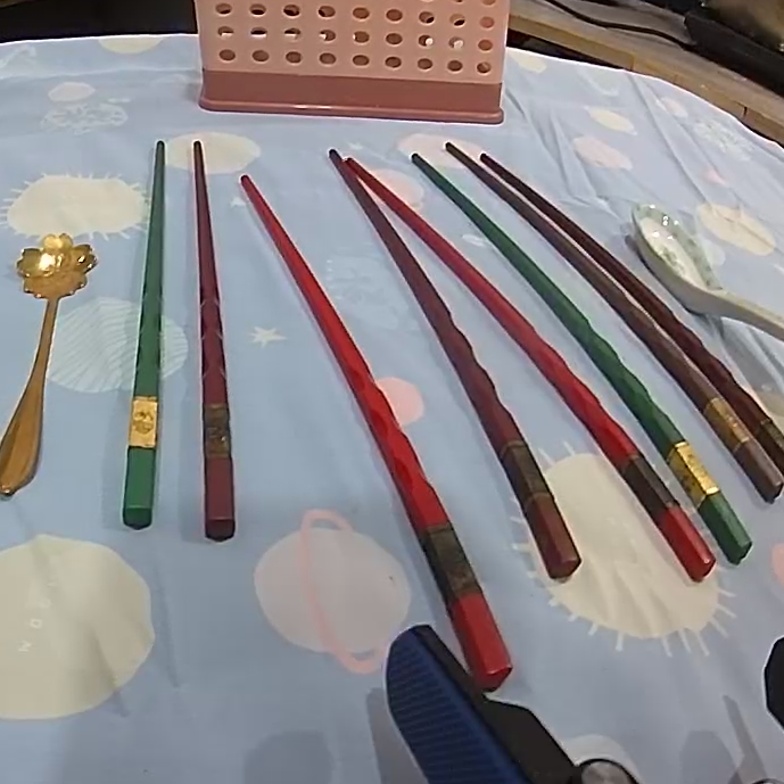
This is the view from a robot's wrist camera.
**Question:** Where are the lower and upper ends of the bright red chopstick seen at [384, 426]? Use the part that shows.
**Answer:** [498, 686] and [243, 177]

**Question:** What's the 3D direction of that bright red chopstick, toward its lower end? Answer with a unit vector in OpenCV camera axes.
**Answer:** x=0.36, y=0.64, z=-0.68

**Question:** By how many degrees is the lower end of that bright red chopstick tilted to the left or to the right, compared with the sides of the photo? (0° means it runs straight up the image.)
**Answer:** To the right by 27 degrees

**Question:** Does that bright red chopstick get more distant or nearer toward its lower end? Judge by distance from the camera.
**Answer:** Nearer

